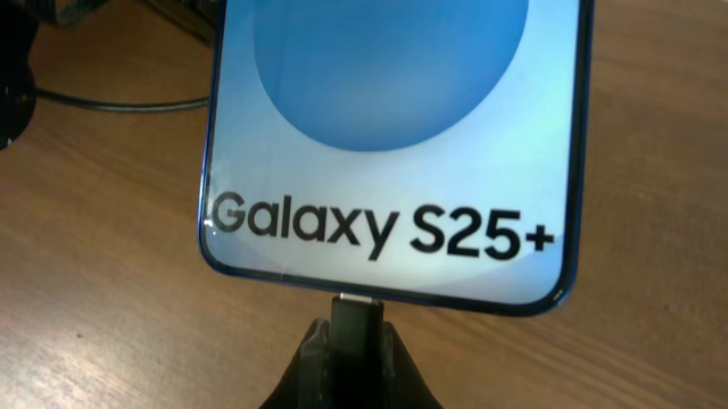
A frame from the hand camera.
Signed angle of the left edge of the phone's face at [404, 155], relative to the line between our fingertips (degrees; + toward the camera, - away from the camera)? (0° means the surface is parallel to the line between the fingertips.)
-15
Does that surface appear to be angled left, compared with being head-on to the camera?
yes
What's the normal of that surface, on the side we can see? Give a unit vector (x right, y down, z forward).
[-0.25, -0.07, -0.97]
